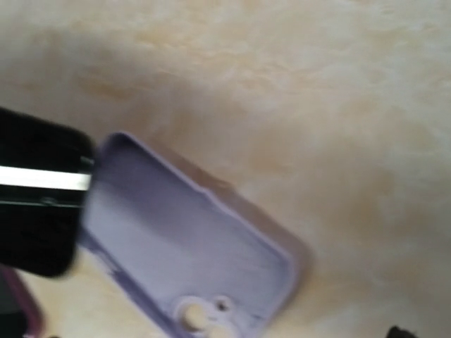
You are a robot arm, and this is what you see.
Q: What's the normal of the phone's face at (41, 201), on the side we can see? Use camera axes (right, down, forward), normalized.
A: x=0.06, y=0.14, z=-0.99
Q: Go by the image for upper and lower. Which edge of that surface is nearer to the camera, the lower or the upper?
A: upper
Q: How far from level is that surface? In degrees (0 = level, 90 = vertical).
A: 35 degrees
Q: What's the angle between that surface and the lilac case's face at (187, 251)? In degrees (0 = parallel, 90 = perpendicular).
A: 34 degrees
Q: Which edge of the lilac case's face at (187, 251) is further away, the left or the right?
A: left
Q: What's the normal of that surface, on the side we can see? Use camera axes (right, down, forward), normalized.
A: x=-0.33, y=-0.30, z=-0.90
